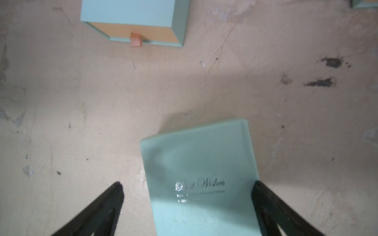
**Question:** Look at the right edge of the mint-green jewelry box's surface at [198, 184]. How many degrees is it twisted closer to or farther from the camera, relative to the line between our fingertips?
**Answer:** Closer to the camera by 9°.

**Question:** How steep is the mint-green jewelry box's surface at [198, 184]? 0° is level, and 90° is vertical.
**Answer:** 3°.

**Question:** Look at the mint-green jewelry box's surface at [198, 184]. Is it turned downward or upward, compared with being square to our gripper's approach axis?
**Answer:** Upward.

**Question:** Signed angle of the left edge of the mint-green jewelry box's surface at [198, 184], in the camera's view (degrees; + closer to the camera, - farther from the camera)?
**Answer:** -6

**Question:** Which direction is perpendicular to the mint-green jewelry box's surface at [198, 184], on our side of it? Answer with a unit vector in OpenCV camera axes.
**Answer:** [-0.15, 0.05, -0.99]

